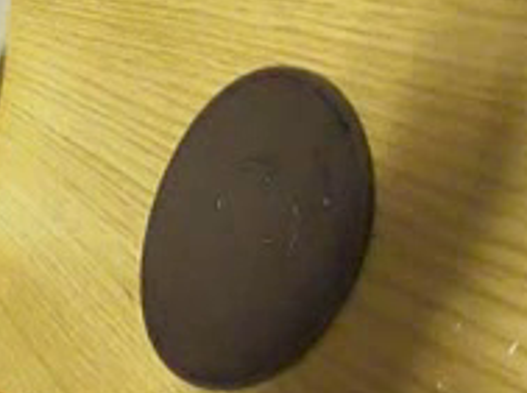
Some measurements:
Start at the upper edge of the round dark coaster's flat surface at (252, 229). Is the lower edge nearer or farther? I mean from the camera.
Nearer.
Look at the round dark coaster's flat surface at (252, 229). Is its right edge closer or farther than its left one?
Closer.
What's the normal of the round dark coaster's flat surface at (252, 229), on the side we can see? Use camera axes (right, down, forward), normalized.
[-0.73, -0.17, -0.66]
